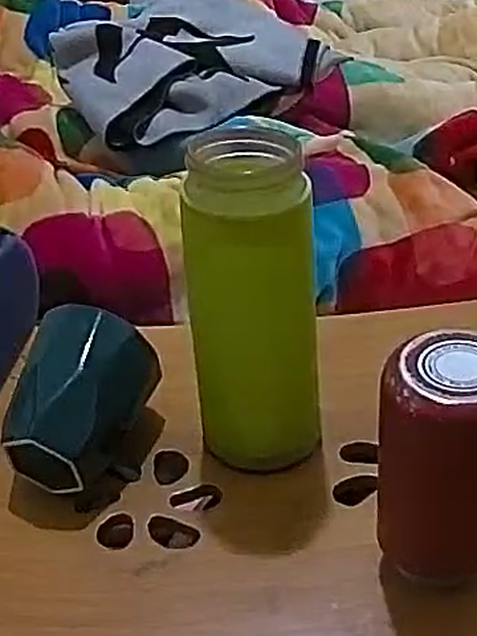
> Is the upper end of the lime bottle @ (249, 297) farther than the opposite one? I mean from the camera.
No
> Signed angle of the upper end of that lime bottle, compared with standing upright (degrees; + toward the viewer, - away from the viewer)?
-4
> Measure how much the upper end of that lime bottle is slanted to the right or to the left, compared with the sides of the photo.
To the left by 5 deg
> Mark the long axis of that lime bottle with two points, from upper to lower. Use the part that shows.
(236, 122) and (266, 471)
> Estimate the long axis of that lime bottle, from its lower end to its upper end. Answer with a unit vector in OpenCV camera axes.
x=-0.07, y=-0.84, z=-0.54
